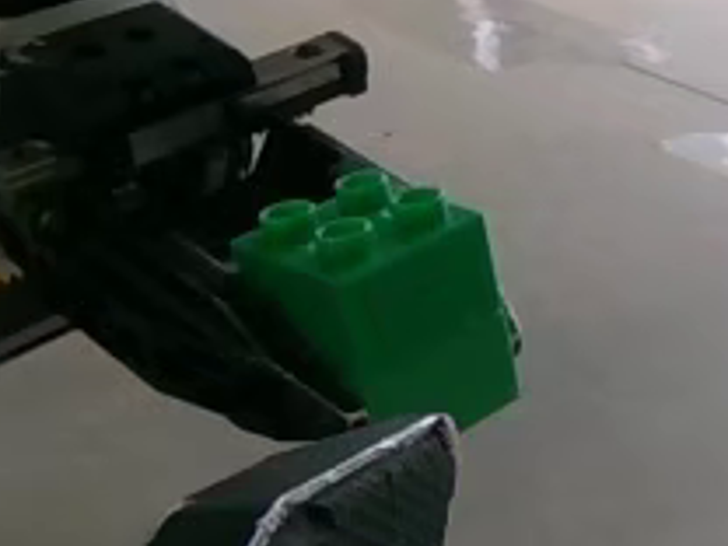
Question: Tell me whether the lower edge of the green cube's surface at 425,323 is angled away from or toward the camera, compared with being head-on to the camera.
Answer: Away.

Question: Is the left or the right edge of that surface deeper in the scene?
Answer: Right.

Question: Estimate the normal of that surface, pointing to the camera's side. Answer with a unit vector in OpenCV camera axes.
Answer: x=0.51, y=0.29, z=-0.81

